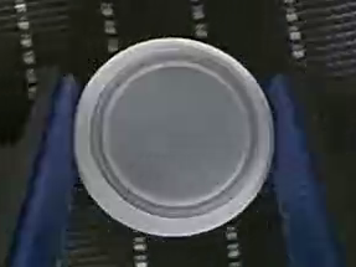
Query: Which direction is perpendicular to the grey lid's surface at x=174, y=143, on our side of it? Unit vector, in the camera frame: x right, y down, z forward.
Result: x=-0.04, y=0.06, z=-1.00
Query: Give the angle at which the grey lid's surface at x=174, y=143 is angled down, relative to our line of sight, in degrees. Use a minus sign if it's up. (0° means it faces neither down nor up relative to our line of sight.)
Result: 4
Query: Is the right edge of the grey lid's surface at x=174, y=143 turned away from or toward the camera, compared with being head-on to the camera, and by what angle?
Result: 3° toward
